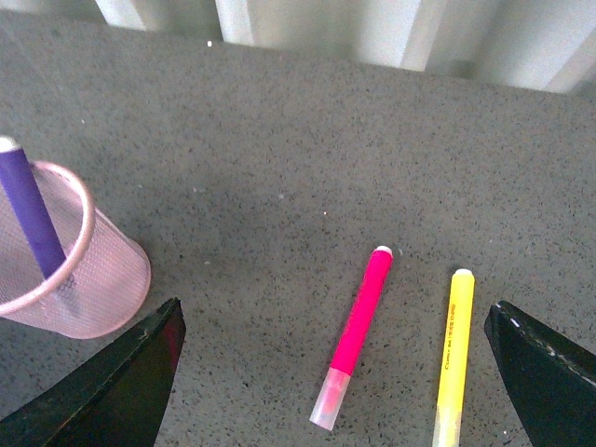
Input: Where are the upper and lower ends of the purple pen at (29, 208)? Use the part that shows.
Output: (1, 136) and (56, 275)
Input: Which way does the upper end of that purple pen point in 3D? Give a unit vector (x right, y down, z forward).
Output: x=-0.05, y=-0.90, z=-0.43
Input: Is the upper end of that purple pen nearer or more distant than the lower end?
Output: Nearer.
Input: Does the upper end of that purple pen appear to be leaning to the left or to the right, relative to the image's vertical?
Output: To the left.
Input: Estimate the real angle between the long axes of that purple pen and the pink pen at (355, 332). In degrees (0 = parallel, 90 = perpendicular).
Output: 56°.
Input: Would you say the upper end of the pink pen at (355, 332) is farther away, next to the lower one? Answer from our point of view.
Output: Yes.
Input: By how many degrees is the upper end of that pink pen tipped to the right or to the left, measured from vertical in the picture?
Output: To the right by 20°.
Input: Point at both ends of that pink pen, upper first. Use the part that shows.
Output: (385, 246) and (321, 426)
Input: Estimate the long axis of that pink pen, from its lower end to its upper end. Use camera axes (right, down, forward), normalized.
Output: x=0.40, y=-0.82, z=0.40
